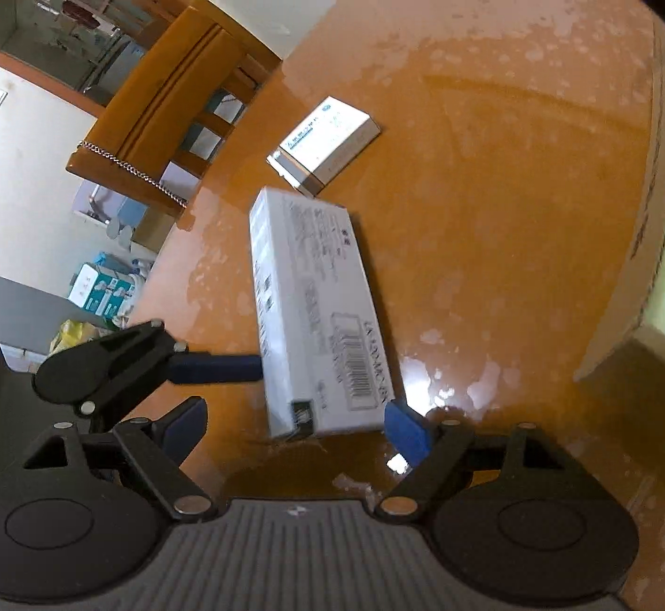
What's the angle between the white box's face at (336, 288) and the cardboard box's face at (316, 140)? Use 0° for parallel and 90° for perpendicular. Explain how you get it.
Normal (right, down, forward): x=0.50, y=-0.43, z=-0.75
Other normal: x=-0.49, y=-0.25, z=-0.84
Result: 61 deg
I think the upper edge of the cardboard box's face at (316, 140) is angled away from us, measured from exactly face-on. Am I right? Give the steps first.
Normal (right, down, forward): x=-0.49, y=-0.25, z=-0.84
Result: Yes
